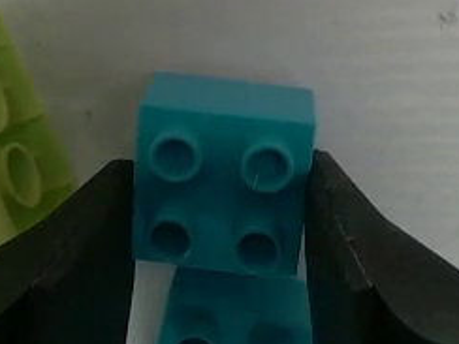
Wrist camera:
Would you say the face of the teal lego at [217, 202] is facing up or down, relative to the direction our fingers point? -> up
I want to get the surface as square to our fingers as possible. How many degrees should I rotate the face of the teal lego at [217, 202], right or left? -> turn it right by 4 deg
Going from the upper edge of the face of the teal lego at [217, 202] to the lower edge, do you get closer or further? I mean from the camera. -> further
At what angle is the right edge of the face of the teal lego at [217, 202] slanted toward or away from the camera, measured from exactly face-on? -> toward the camera by 6 deg
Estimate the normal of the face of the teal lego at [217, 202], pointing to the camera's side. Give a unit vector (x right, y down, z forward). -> [-0.08, 0.34, -0.94]
